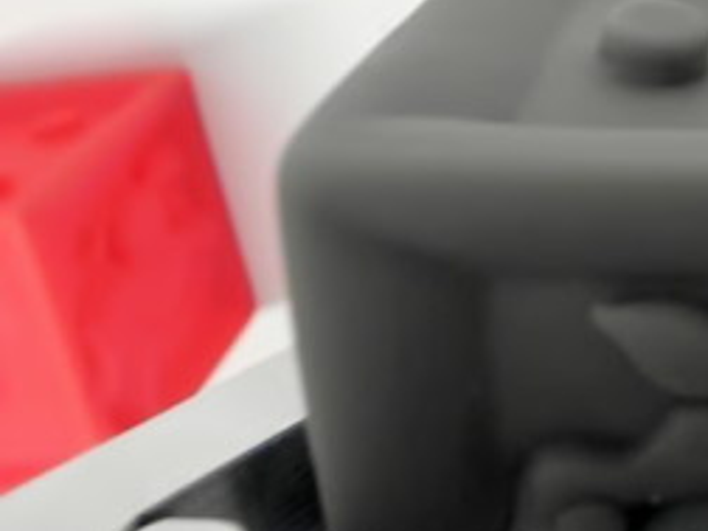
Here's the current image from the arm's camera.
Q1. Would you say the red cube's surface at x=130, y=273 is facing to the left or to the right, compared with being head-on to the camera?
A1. To the right.

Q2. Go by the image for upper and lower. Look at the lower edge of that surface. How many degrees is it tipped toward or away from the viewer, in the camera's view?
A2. 4 degrees toward the viewer.

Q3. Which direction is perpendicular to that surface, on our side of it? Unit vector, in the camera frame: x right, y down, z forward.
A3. (0.90, -0.05, -0.43)

